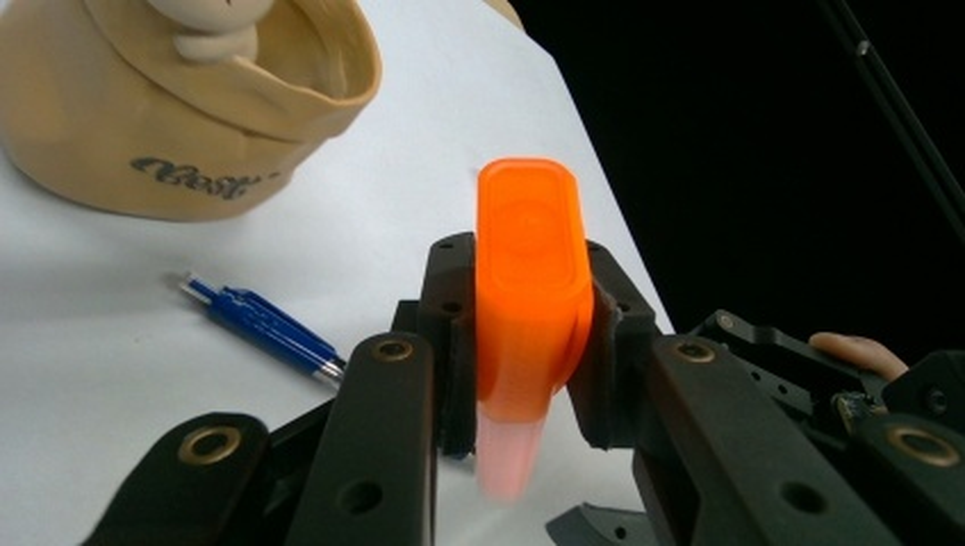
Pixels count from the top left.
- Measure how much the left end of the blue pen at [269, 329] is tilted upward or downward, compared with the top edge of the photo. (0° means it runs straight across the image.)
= up by 31 degrees
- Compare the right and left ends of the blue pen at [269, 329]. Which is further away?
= right
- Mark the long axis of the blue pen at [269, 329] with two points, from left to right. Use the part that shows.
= [186, 278] and [345, 375]
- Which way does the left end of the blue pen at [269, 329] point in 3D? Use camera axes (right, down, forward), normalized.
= (-0.63, -0.58, -0.52)
